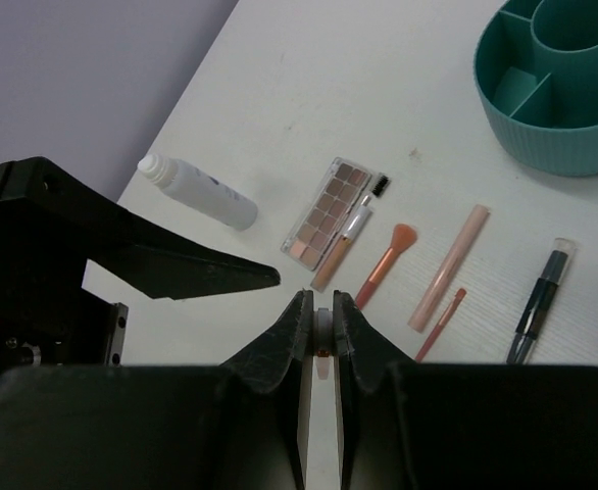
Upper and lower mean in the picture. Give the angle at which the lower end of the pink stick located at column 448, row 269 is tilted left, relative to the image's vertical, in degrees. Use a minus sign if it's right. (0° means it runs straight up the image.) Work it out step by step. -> Ends: lower column 413, row 329; upper column 484, row 206
Result: 30
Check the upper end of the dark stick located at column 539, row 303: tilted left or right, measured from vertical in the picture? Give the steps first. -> Ends: upper column 566, row 240; lower column 512, row 365
Result: right
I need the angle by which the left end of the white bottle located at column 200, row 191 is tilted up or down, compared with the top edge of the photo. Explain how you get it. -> Ends: left column 140, row 159; right column 255, row 220
Result: up by 28 degrees
